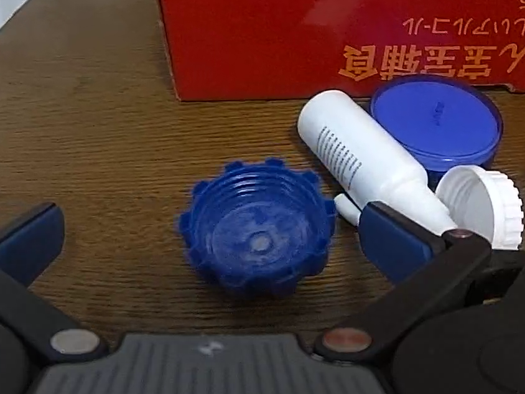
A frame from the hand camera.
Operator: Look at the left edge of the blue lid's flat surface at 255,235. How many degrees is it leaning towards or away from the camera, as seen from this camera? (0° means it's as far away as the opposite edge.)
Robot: away by 8°
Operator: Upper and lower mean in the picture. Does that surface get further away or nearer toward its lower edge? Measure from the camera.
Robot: nearer
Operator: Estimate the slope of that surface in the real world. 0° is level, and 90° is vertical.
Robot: 5°
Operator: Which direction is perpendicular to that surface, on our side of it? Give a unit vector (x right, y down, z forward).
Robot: (-0.10, -0.63, -0.77)
